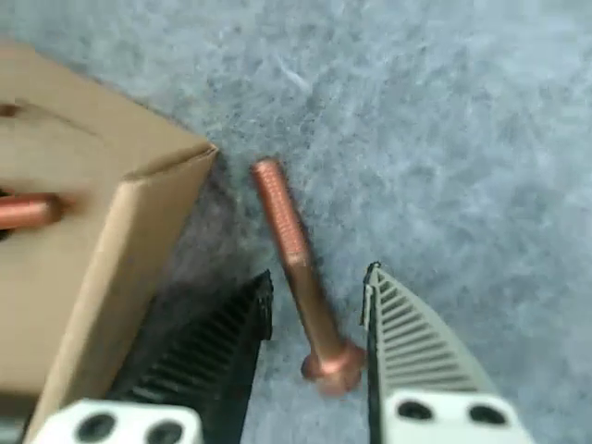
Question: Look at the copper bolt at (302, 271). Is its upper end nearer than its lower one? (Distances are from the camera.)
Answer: Yes.

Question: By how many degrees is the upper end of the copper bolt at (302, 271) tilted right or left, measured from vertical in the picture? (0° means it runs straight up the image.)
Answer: Left by 19 degrees.

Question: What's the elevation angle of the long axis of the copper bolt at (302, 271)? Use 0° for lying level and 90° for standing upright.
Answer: 3 degrees.

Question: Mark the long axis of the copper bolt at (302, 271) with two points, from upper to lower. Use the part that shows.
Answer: (263, 158) and (343, 394)

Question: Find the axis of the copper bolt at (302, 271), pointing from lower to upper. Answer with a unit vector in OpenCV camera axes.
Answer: (-0.32, -0.94, -0.11)

